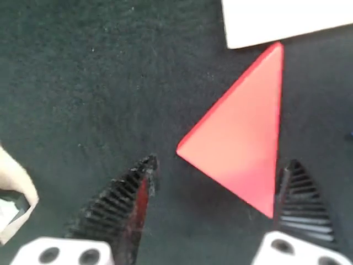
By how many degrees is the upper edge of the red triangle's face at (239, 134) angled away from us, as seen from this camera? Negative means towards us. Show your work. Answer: Normal (right, down, forward): (-0.09, 0.46, -0.88)
Result: -28
